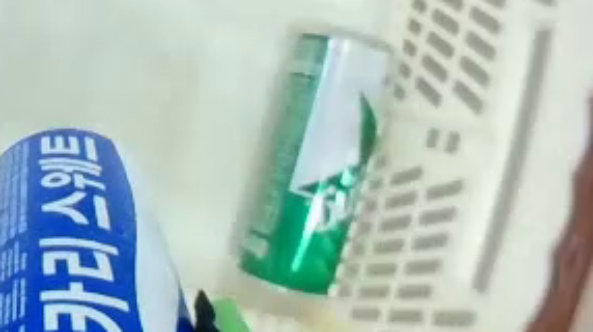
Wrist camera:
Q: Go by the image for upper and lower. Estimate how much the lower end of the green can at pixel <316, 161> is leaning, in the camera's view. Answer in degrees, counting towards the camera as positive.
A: -1
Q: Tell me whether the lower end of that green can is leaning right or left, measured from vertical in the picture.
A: Left
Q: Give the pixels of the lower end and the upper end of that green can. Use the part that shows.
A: <281, 288> and <345, 32>
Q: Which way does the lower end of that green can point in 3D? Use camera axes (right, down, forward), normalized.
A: (-0.25, 0.97, 0.03)
